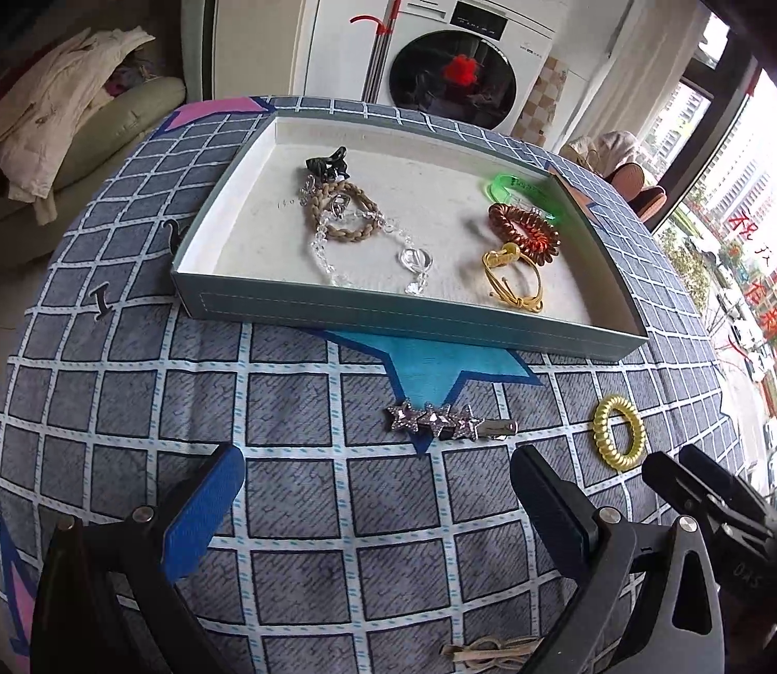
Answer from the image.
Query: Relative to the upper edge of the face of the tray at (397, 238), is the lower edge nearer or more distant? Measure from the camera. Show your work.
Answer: Normal (right, down, forward): (0.22, -0.51, -0.83)
Result: nearer
